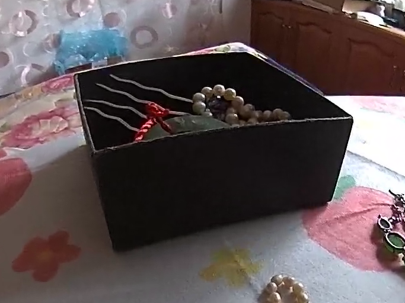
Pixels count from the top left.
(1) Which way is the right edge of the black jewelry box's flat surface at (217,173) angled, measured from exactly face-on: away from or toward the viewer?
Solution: Away.
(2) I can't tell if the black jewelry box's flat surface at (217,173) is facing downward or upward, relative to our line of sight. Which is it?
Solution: Down.
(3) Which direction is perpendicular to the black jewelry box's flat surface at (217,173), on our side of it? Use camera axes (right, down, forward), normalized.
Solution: x=0.35, y=0.47, z=-0.81
